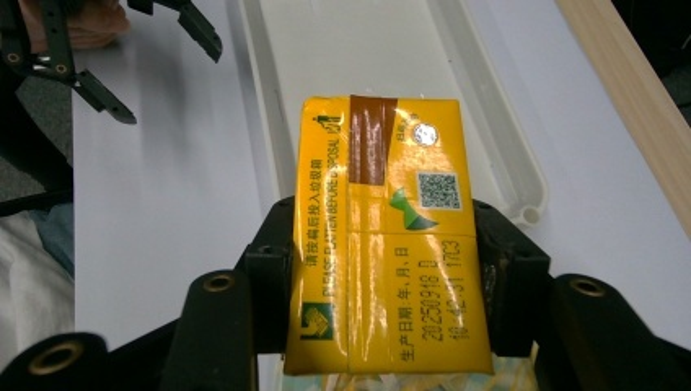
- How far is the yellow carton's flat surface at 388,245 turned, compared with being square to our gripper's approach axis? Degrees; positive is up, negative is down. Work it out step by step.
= Normal (right, down, forward): [0.01, -0.31, -0.95]
Fingers: [-0.01, -0.31, 0.95]
Result: 36
